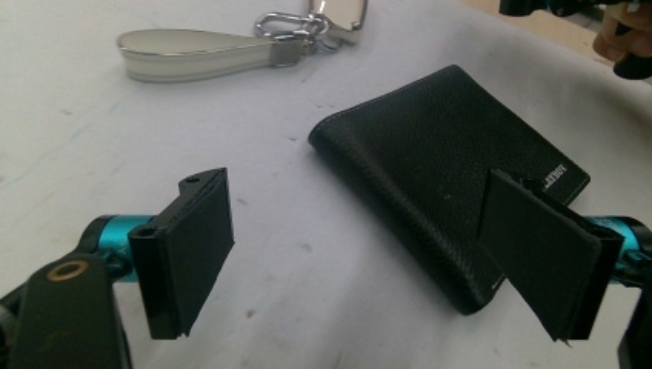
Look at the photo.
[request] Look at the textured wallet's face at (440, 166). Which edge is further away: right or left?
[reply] Right.
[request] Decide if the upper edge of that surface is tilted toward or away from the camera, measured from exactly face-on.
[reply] Away.
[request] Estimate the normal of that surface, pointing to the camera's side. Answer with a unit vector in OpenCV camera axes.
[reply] x=0.22, y=-0.53, z=-0.82
